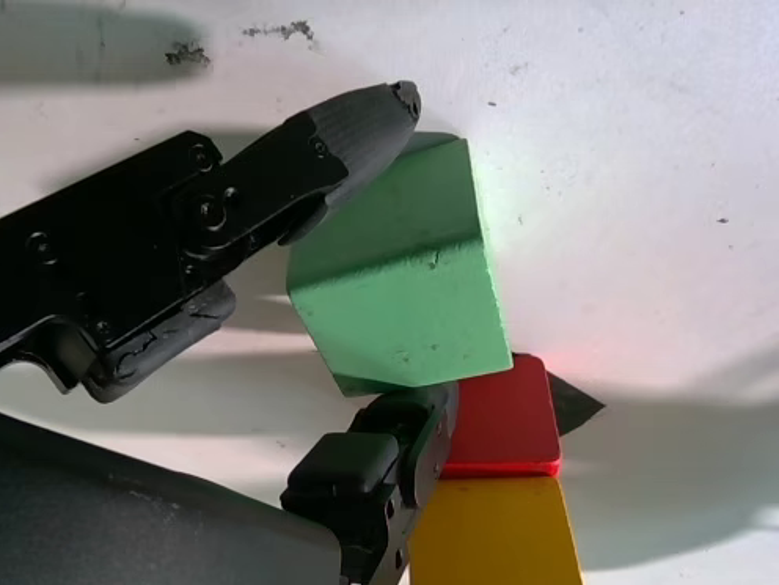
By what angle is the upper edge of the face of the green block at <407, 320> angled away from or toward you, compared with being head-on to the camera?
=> Toward by 43°
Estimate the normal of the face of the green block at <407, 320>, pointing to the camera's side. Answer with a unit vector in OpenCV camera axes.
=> x=0.01, y=0.64, z=-0.77
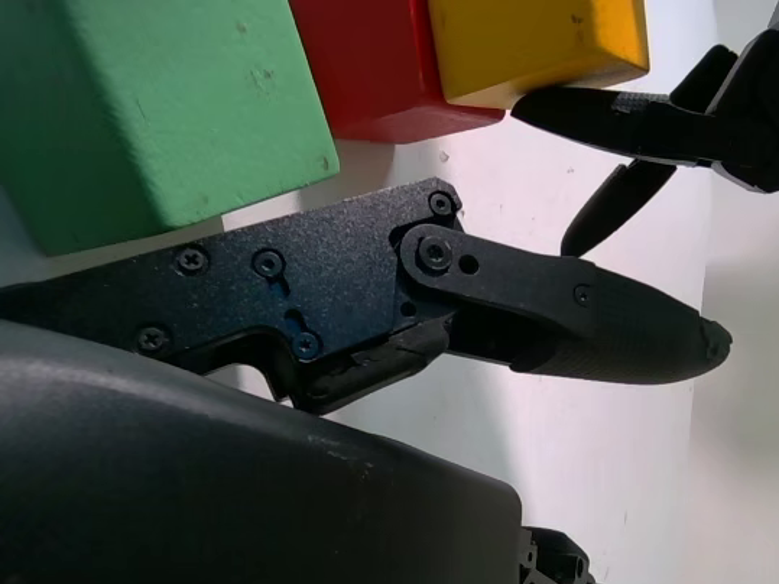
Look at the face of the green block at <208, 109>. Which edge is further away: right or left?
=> Right
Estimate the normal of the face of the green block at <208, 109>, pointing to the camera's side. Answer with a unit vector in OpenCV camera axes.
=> x=0.75, y=-0.06, z=-0.65
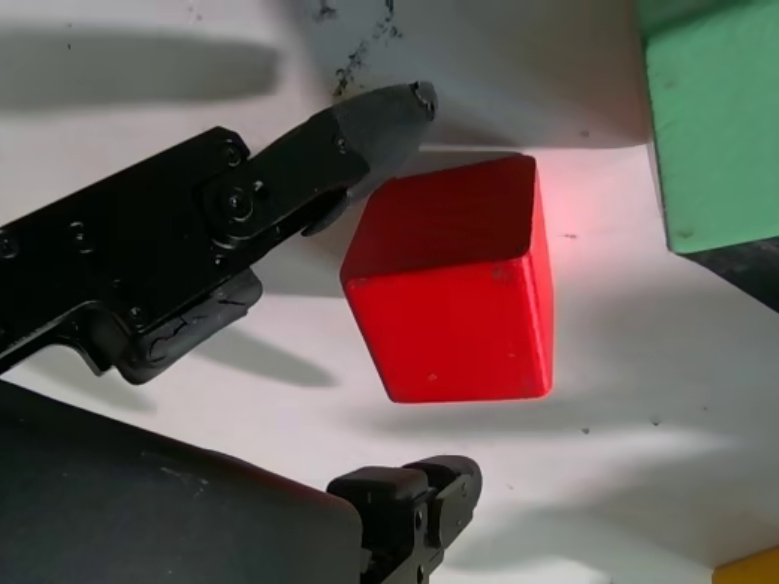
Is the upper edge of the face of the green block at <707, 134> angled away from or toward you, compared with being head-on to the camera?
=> Toward
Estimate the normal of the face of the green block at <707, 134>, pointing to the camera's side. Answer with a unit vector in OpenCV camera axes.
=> x=-0.19, y=0.64, z=-0.75
